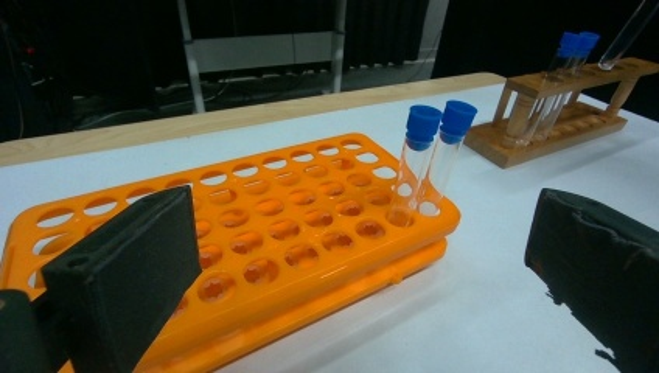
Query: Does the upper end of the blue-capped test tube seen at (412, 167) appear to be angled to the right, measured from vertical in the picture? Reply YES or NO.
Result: YES
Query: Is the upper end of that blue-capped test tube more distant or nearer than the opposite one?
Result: Nearer
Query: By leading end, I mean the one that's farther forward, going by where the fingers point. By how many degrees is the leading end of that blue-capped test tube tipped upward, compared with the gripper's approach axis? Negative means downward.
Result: -68
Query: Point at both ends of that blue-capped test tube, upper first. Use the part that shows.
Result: (428, 106) and (397, 225)
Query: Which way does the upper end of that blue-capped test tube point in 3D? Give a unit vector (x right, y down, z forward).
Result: [0.05, -0.76, -0.65]
